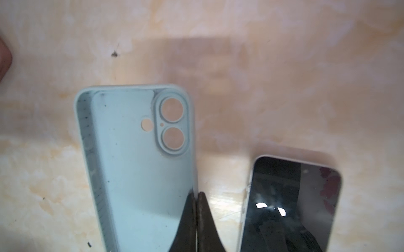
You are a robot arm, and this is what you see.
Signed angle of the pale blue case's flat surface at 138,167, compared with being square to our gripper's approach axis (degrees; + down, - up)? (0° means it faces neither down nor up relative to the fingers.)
-15
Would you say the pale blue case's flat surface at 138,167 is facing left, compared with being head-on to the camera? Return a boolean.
True
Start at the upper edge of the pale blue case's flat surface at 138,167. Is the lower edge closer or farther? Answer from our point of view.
Farther
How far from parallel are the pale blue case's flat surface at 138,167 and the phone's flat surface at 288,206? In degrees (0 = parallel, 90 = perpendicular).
9 degrees
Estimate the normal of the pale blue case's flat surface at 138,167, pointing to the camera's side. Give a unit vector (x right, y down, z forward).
[-0.07, 0.22, -0.97]
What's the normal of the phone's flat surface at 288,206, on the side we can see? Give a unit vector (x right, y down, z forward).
[-0.16, 0.09, -0.98]
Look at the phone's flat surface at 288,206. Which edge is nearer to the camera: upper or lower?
Upper
